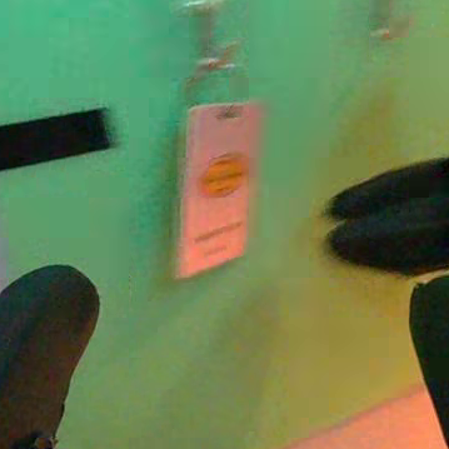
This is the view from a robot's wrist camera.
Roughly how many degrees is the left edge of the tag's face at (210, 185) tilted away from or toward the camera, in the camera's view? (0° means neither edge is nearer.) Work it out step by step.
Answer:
Normal (right, down, forward): [0.55, 0.39, -0.74]
Result: 34 degrees toward.
